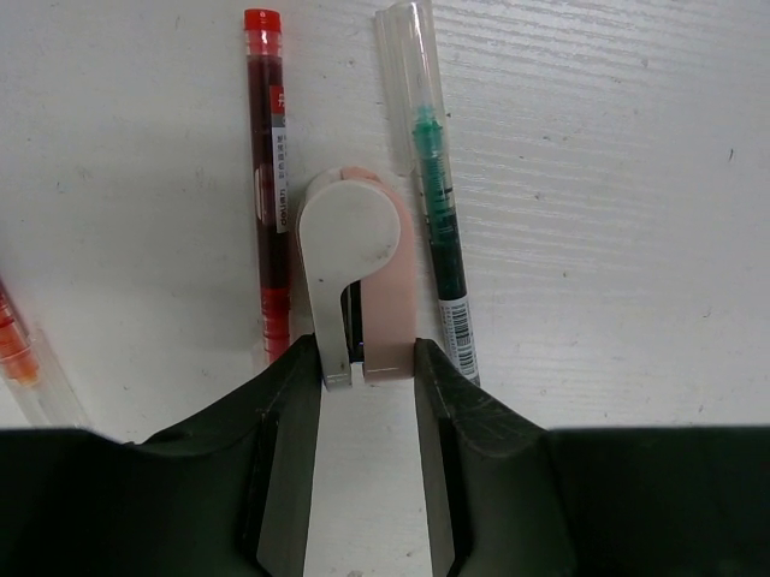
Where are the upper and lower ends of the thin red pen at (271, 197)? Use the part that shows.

(262, 9) and (279, 361)

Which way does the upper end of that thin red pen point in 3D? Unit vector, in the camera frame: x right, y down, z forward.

(0.03, -0.94, -0.33)

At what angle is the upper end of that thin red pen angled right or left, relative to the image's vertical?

Left by 3°.

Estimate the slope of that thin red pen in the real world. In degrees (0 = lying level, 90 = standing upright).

1°.

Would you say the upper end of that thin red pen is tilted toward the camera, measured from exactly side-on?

Yes.

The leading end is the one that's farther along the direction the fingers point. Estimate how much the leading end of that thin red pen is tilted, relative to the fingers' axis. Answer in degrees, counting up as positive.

59

